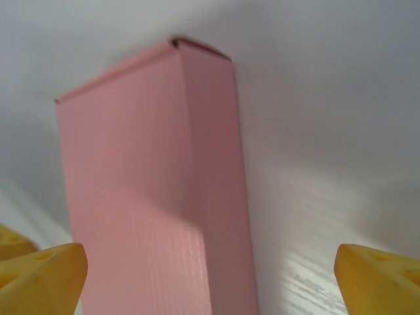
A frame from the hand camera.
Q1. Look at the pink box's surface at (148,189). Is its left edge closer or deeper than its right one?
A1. deeper

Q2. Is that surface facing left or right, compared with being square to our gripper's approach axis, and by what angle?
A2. left by 36 degrees

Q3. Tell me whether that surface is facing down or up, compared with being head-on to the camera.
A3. down

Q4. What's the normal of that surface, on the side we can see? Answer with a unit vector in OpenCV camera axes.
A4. (-0.57, 0.11, -0.81)

